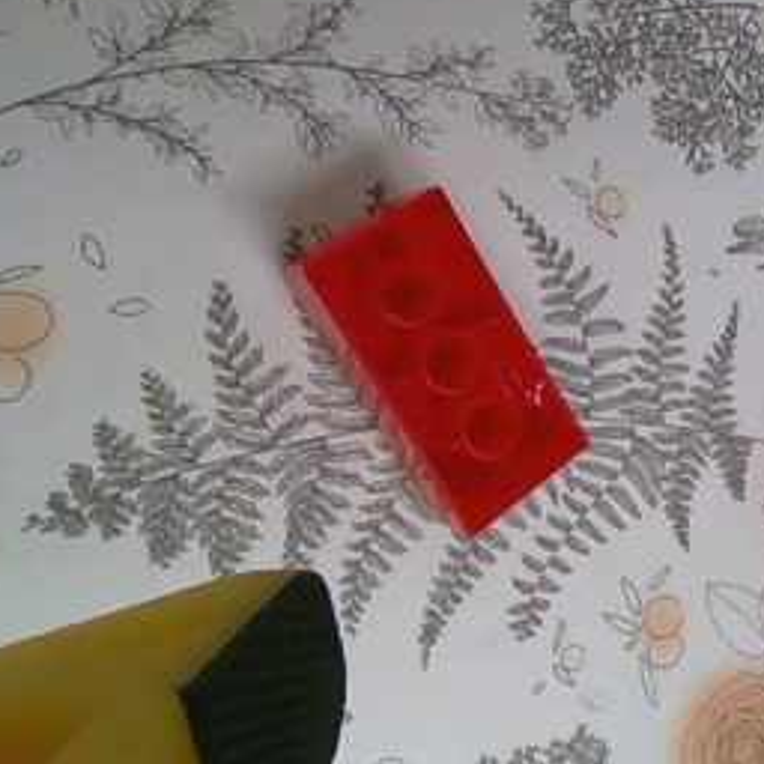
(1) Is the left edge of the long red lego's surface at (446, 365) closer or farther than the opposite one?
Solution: Closer.
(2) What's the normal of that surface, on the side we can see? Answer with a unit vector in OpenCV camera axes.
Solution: x=0.27, y=0.07, z=-0.96
